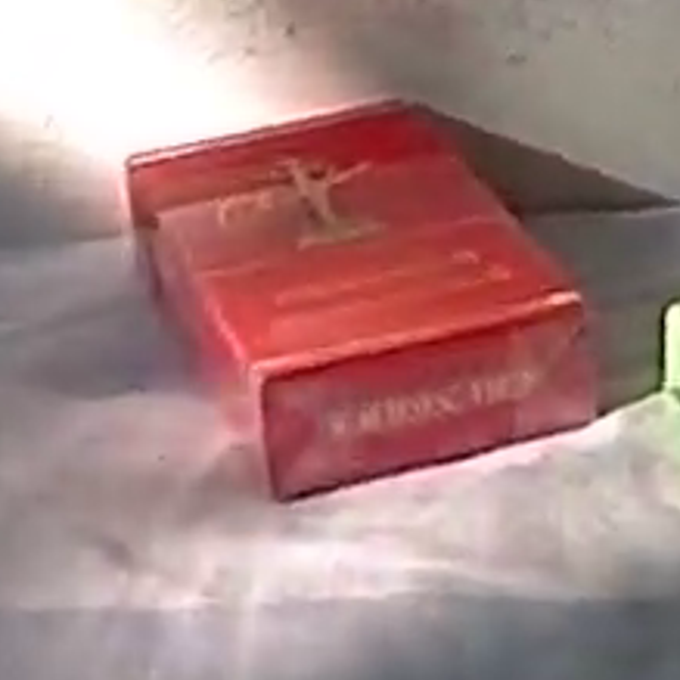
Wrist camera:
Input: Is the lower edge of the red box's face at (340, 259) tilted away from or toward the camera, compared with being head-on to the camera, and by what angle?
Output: toward the camera by 62 deg
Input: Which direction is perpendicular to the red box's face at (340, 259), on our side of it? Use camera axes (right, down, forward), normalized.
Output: x=-0.06, y=-0.86, z=-0.50
